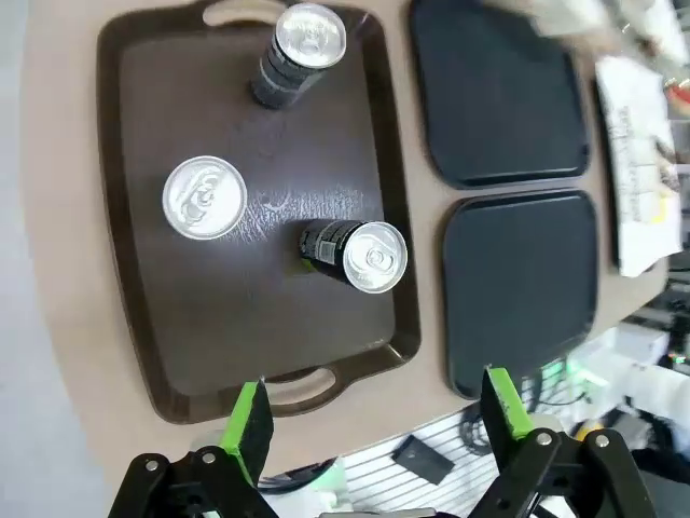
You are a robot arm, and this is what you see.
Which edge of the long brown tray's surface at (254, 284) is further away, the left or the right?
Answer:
the right edge
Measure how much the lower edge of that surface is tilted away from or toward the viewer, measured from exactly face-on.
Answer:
10 degrees away from the viewer
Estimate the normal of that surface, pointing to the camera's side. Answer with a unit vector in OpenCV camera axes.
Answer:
[0.38, 0.11, -0.92]
